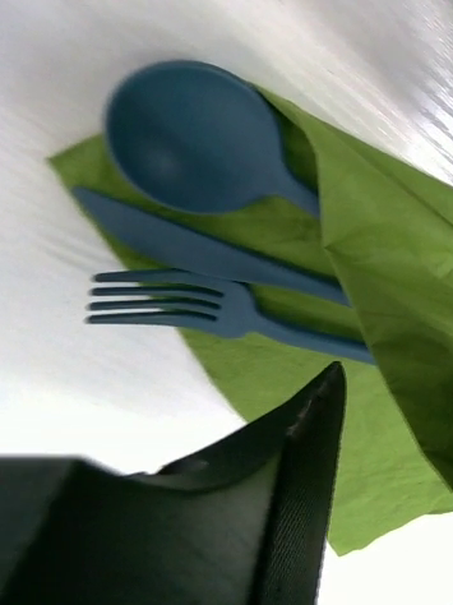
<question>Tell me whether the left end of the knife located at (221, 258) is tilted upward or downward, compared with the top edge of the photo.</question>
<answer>Up.</answer>
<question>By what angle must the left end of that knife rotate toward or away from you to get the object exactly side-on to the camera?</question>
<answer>Turn it toward me by 4 degrees.</answer>
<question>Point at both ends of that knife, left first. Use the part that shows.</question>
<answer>(65, 208) and (350, 298)</answer>
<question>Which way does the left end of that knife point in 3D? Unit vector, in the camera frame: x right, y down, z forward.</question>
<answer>x=-0.96, y=-0.29, z=0.04</answer>
